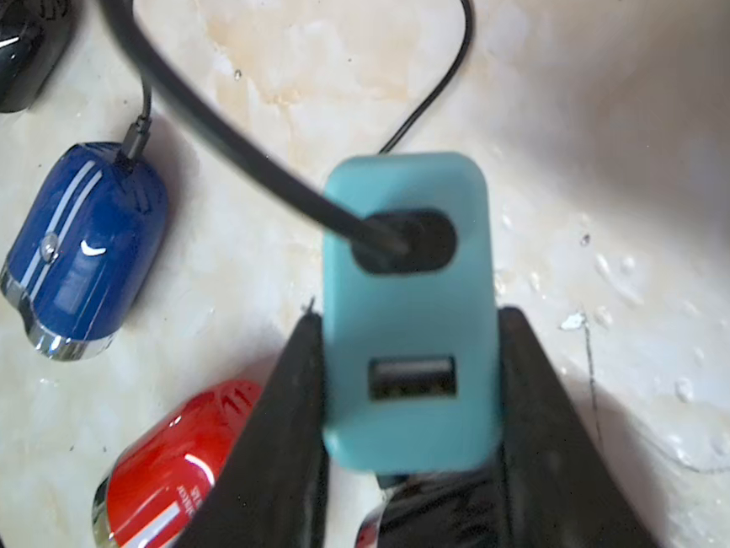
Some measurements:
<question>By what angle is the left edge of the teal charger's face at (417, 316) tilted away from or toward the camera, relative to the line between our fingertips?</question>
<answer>2 deg away</answer>
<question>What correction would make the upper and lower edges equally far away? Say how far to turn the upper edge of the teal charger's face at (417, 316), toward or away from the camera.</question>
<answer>Turn it 10 deg away from the camera</answer>
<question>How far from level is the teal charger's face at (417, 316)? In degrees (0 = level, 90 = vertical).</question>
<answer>25 deg</answer>
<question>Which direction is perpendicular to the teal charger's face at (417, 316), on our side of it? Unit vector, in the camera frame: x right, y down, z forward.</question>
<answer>x=-0.12, y=0.11, z=-0.99</answer>
